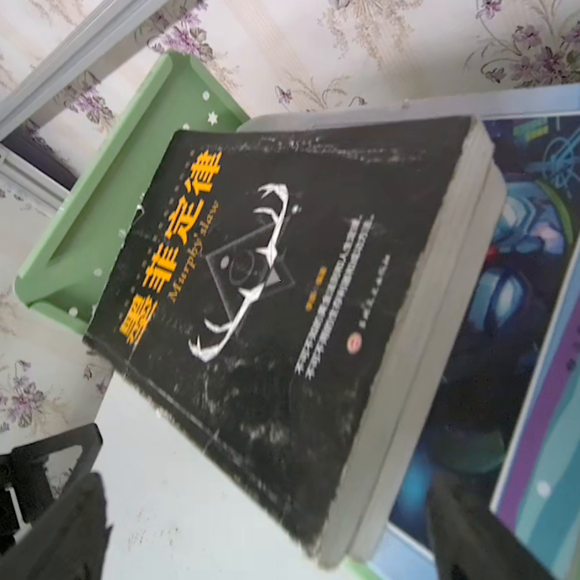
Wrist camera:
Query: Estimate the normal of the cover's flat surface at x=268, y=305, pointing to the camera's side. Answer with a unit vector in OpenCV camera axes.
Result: [-0.62, -0.37, -0.69]
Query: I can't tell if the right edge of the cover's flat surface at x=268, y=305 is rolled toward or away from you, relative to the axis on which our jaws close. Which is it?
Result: Toward me
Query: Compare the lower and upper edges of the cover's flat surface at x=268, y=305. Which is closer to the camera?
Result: The lower edge
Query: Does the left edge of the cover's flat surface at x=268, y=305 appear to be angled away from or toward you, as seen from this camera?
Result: Away from me
